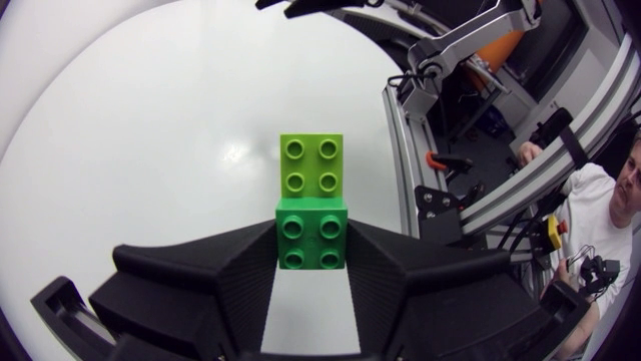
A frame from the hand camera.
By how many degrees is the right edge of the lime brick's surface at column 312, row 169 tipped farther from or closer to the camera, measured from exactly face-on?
0°
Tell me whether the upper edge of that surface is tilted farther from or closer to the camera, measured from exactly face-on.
farther from the camera
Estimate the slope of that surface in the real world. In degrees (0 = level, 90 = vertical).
28°
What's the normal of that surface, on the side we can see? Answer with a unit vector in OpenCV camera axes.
(0.03, -0.11, -0.99)
